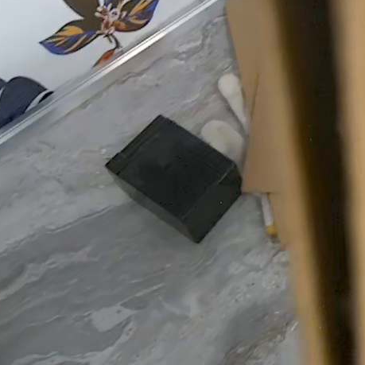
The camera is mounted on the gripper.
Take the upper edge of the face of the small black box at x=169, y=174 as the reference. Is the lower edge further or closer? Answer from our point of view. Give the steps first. Normal (right, down, forward): x=-0.36, y=-0.45, z=-0.82
Result: closer
